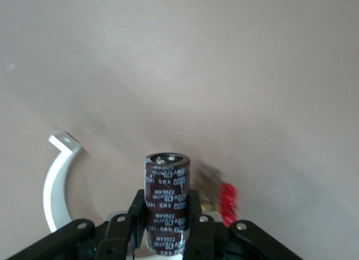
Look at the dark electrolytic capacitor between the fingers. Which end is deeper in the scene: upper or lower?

Lower.

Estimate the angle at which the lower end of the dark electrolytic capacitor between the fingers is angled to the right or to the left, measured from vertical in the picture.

2 degrees right.

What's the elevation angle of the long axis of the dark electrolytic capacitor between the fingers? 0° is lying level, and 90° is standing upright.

2 degrees.

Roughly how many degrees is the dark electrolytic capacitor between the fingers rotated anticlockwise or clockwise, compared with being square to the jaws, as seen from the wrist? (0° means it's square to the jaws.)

0 degrees.

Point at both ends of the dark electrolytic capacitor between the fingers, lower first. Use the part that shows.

x=168, y=255 and x=165, y=153

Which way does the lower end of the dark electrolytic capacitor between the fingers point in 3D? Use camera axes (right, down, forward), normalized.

(0.02, 1.00, 0.07)

